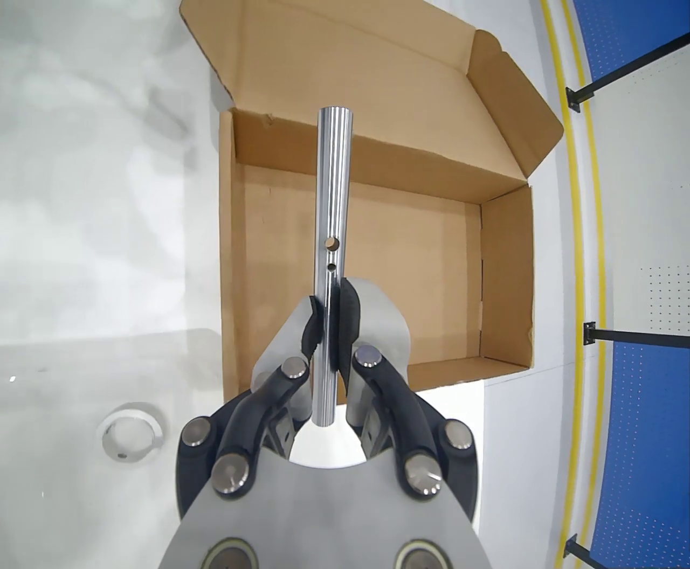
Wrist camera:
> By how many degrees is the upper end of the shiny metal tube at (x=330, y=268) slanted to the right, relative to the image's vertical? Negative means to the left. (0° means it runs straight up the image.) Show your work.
Ends: upper (x=335, y=106); lower (x=324, y=427)
Result: 2
